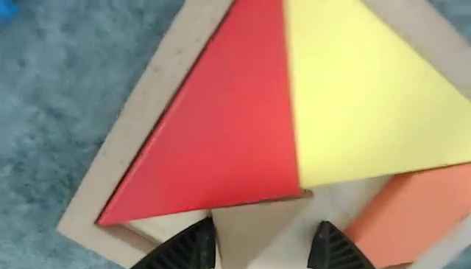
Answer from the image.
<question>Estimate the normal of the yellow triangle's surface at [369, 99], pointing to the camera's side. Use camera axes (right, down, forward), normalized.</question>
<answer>[0.03, 0.29, -0.96]</answer>
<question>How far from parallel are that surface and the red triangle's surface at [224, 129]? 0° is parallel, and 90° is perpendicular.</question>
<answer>1°.</answer>
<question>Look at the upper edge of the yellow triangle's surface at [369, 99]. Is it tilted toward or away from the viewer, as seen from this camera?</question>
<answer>Toward the viewer.</answer>
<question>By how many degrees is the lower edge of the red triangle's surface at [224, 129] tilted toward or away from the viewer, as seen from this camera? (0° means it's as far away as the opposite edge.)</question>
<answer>16° away from the viewer.</answer>
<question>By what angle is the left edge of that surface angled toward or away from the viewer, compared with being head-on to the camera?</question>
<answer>1° toward the viewer.</answer>
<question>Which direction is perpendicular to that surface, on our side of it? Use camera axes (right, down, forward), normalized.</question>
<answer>[0.05, 0.29, -0.95]</answer>
